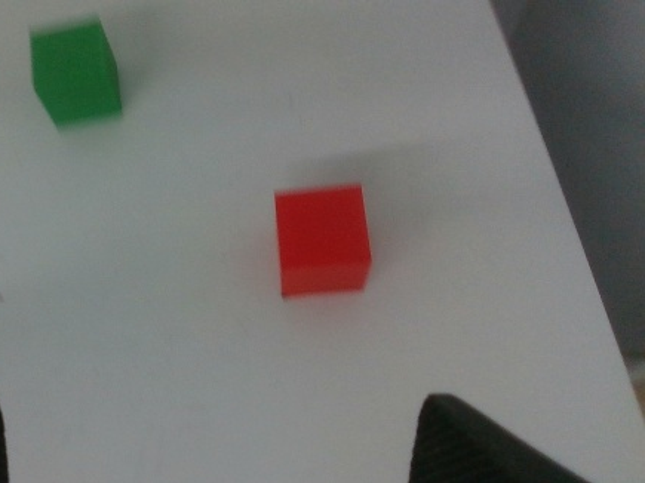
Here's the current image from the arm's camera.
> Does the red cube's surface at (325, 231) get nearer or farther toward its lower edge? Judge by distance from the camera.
nearer
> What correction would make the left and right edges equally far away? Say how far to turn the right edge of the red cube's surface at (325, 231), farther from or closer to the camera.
turn it 2 degrees closer to the camera
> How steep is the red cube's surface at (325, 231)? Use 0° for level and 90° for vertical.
2 degrees
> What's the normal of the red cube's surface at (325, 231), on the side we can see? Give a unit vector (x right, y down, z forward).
(0.03, -0.37, -0.93)
